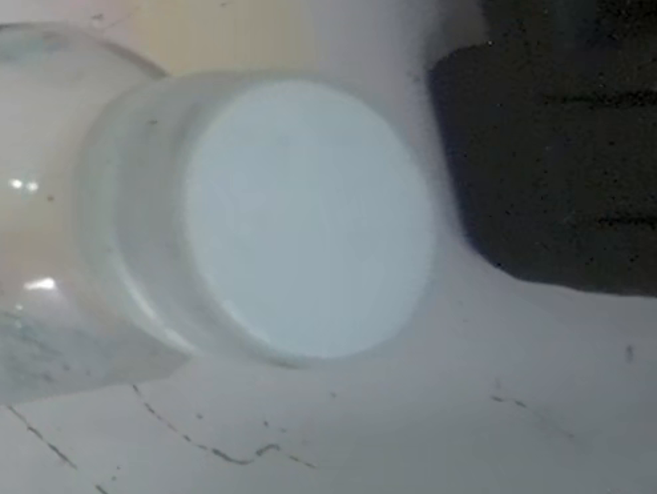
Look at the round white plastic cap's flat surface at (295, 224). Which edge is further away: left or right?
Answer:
Right
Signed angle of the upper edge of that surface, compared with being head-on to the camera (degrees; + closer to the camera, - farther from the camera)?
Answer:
2
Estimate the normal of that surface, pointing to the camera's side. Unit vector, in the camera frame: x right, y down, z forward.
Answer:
(0.74, 0.04, -0.67)
